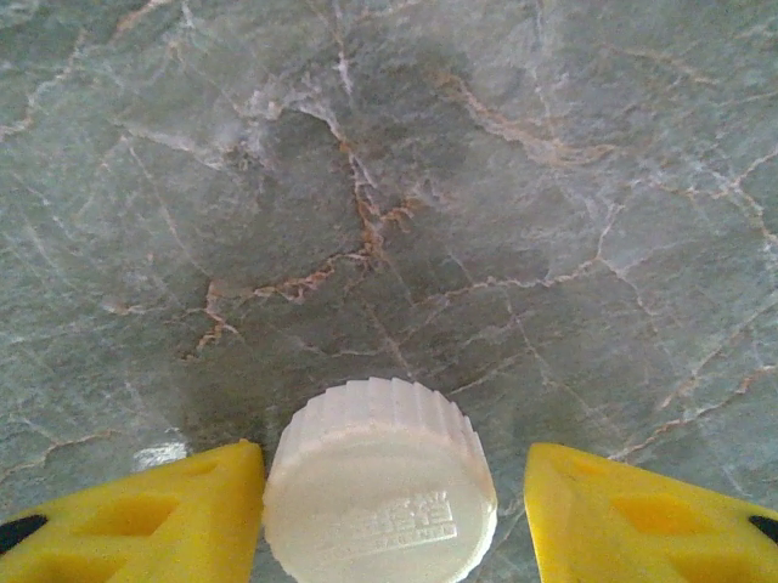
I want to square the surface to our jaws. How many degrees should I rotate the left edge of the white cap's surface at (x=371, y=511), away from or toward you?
Turn it away from me by 2°.
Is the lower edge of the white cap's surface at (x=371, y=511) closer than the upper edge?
No.
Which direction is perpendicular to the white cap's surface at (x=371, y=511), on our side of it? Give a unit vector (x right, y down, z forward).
x=0.02, y=0.31, z=-0.95
